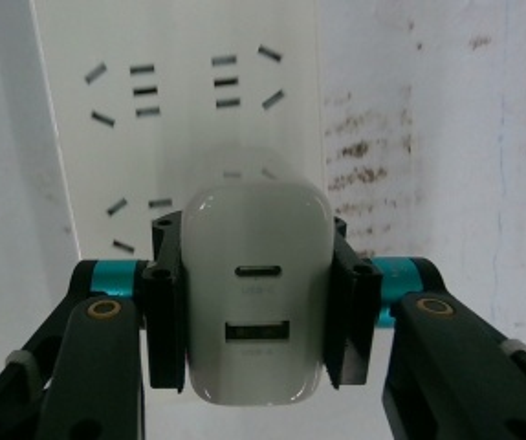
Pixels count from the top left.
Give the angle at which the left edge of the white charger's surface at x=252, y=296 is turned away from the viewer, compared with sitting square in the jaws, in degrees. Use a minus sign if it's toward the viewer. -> 2
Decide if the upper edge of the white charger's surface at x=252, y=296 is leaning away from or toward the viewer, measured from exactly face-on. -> Toward the viewer.
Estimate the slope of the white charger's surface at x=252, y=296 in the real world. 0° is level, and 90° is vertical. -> 3 deg.
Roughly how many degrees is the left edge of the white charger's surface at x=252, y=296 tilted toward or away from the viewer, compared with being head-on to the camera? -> 6 deg toward the viewer.
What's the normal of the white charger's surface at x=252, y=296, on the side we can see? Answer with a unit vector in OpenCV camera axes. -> (0.12, 0.21, -0.97)
